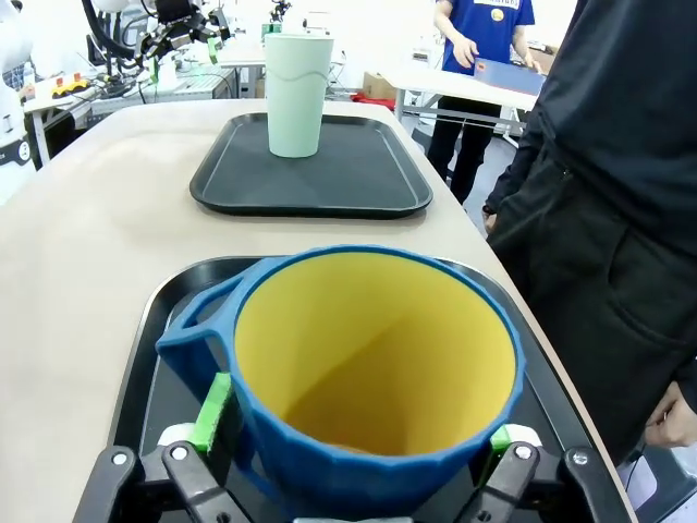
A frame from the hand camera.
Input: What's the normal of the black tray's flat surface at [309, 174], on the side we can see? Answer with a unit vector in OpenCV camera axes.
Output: x=0.08, y=-0.81, z=-0.59
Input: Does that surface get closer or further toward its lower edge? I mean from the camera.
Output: closer
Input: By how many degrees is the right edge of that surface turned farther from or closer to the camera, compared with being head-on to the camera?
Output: 5° farther
